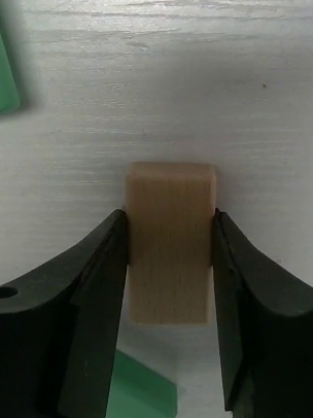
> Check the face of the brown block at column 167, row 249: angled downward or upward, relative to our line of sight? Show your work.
Normal (right, down, forward): [-0.06, 0.30, -0.95]
Result: Downward.
